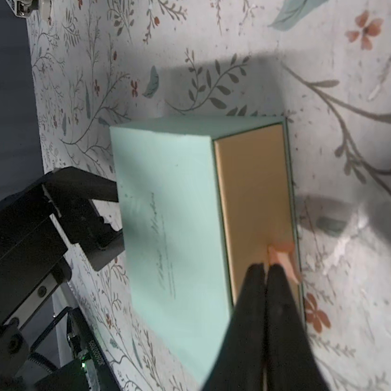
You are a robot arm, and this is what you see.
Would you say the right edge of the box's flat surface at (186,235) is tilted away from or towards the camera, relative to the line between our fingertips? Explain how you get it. Normal (right, down, forward): [-0.83, 0.28, -0.48]
Line between the fingertips: [0.97, 0.04, -0.22]
Result: towards the camera
